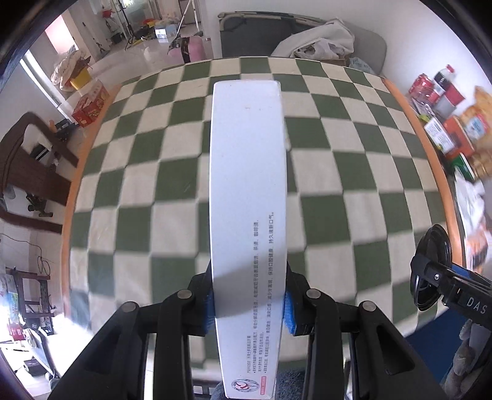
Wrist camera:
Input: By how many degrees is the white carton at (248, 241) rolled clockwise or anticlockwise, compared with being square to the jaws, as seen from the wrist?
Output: 0 deg
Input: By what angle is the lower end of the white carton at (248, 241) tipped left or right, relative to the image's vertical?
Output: 0 deg
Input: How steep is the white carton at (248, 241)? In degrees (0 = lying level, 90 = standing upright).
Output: 18 deg
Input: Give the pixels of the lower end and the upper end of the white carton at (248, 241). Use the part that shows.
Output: (247, 399) and (249, 80)
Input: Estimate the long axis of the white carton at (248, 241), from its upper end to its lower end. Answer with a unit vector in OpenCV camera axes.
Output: [0.00, 1.00, -0.03]
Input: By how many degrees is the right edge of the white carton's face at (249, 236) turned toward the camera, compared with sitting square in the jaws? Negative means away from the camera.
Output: 2
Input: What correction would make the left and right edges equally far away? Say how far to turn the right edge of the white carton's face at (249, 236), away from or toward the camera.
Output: 0 deg
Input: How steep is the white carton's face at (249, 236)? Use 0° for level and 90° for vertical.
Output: 18 deg
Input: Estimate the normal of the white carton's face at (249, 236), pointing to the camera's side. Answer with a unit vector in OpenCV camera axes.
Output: [-0.03, -0.02, -1.00]
